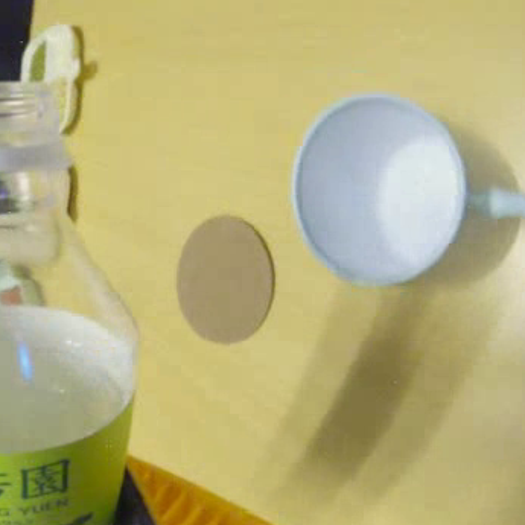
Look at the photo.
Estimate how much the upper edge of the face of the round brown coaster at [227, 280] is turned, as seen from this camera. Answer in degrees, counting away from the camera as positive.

5

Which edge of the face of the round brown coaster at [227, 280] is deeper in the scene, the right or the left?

Left

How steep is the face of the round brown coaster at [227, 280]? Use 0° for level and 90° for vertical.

1°

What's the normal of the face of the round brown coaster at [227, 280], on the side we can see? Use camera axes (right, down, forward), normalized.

[-0.71, -0.07, -0.71]

